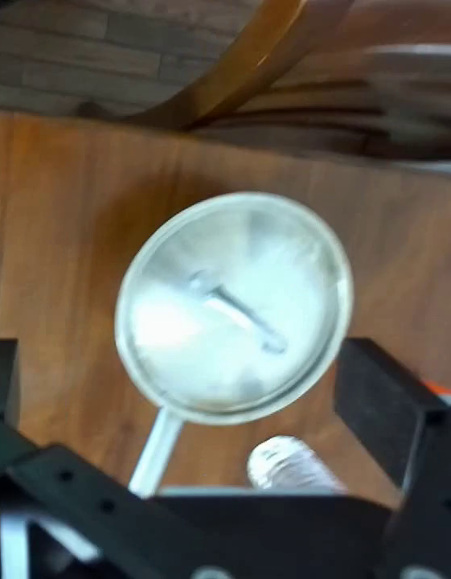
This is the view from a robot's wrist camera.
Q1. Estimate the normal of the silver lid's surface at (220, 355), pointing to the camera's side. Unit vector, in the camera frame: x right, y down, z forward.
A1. [0.36, 0.32, -0.87]

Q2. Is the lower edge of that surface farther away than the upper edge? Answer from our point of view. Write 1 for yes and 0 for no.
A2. 1

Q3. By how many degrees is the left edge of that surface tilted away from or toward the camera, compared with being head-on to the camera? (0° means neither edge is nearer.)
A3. 23 deg toward

